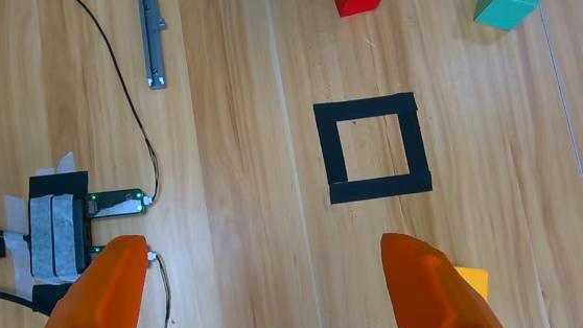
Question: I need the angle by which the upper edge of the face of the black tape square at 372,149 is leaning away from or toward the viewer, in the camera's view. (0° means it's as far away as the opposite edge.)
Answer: Away by 17 degrees

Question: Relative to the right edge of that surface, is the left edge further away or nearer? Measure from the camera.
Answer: Nearer

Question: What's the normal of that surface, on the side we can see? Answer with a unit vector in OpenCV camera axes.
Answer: (0.13, -0.26, -0.96)

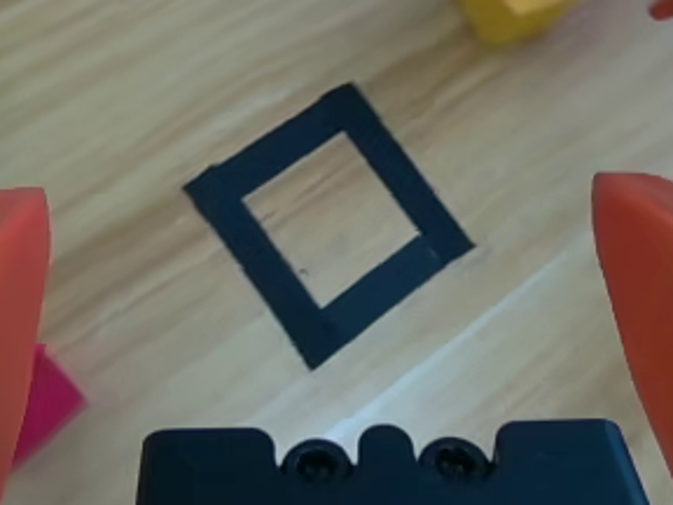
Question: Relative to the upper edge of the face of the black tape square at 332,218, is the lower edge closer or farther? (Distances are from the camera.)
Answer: Closer

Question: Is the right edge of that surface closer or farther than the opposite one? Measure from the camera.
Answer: Farther

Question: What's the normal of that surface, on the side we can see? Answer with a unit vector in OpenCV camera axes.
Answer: (0.23, -0.22, -0.95)

